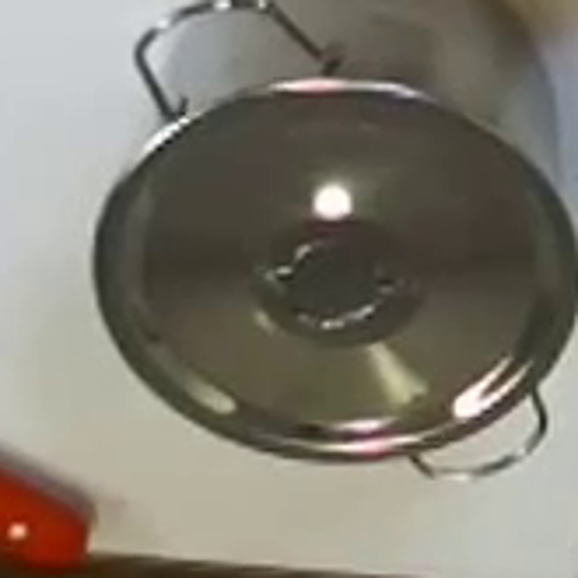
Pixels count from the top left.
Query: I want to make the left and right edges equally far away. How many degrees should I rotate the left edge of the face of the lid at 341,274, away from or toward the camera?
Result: Turn it 4° toward the camera.
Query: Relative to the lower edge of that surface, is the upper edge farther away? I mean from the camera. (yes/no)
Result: No.
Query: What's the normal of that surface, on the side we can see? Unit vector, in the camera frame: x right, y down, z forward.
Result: (-0.07, 0.60, -0.80)
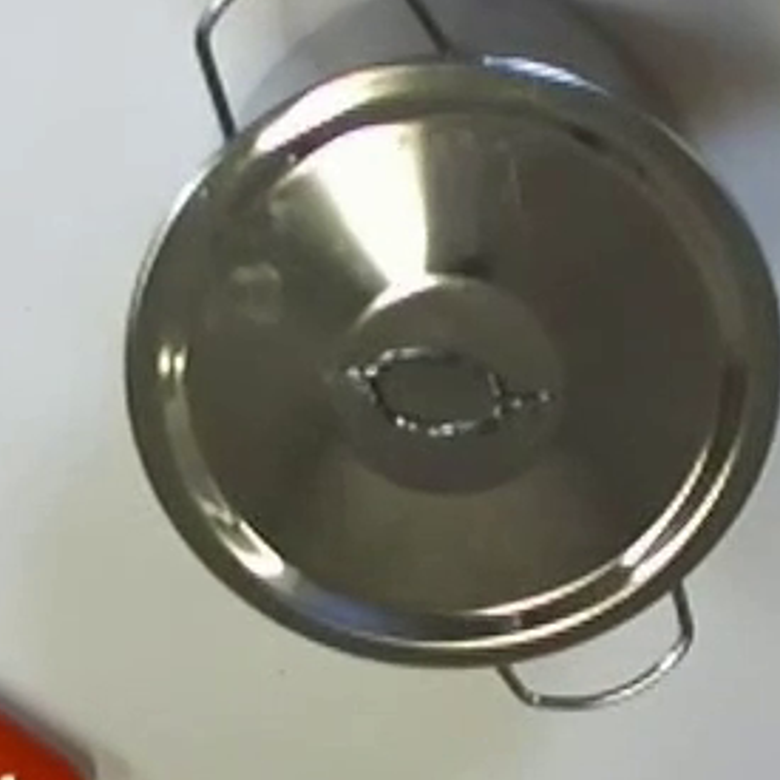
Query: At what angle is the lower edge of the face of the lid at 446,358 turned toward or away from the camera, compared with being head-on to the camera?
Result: 24° away.
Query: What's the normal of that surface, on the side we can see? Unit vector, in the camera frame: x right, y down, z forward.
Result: (-0.01, 0.41, -0.91)
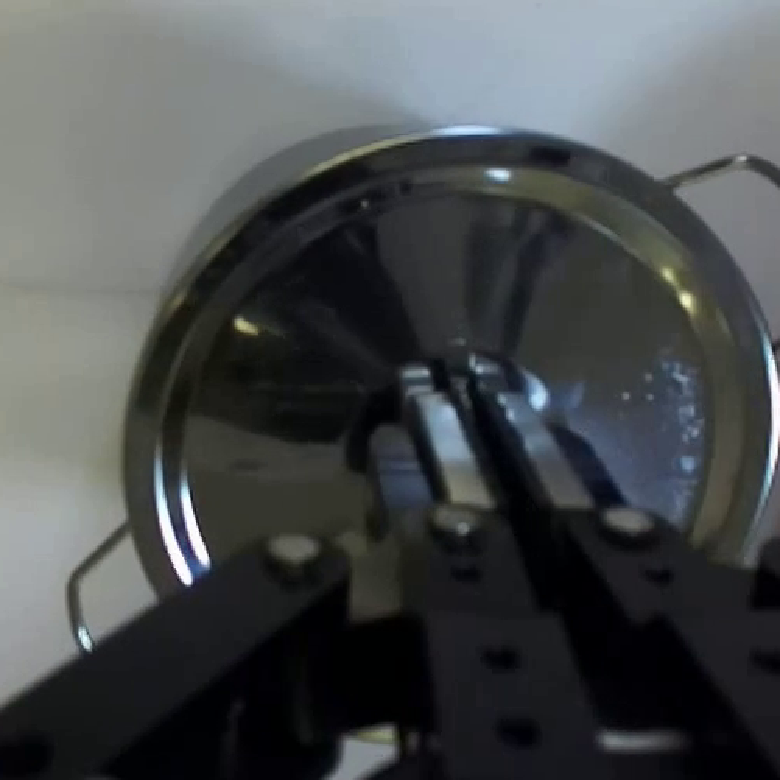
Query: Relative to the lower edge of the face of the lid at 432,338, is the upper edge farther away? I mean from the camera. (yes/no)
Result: No.
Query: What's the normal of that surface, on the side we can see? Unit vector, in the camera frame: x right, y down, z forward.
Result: (0.15, 0.25, -0.96)
